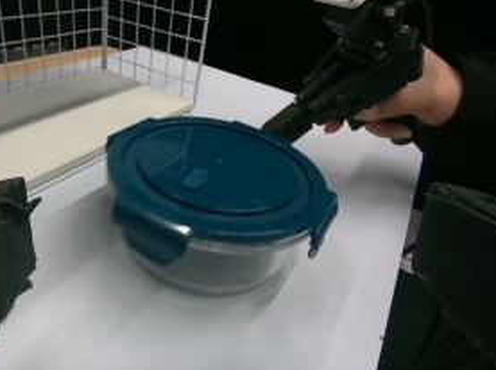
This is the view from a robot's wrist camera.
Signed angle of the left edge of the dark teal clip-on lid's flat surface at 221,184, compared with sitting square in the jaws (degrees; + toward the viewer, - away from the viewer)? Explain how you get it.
Normal (right, down, forward): x=0.23, y=-0.82, z=-0.52
Line between the fingertips: x=0.99, y=0.00, z=0.16
Result: 8
